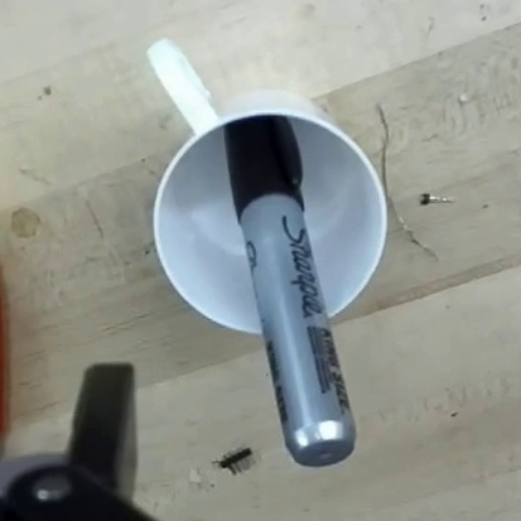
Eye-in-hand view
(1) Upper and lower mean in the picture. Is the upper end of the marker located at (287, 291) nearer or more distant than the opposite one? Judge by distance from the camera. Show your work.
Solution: Ends: upper (250, 117); lower (325, 464)
Axis, lower to upper (right, down, forward): (-0.16, -0.80, 0.58)
Result: more distant
